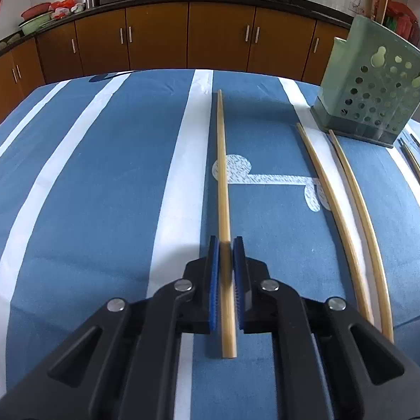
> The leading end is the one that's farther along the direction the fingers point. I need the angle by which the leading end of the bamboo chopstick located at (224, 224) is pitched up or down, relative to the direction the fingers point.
35° up
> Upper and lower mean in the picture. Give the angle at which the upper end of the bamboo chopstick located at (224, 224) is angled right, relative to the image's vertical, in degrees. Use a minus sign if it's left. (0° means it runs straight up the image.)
-2
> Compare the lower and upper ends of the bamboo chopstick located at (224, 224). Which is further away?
upper
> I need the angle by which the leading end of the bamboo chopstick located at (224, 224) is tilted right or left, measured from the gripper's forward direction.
2° left
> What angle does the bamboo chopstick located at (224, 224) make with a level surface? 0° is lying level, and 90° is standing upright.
1°
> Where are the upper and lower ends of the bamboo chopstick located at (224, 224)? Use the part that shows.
(219, 89) and (229, 358)
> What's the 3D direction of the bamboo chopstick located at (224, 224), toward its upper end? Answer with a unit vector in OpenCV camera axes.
(0.01, -0.83, 0.56)
